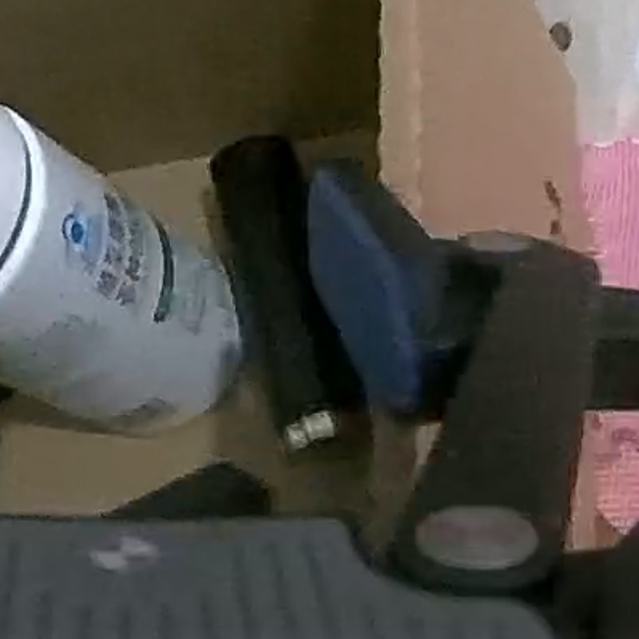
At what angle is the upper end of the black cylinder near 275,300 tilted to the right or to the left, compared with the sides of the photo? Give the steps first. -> Ends: upper 233,140; lower 317,459
Result: 15 degrees to the left.
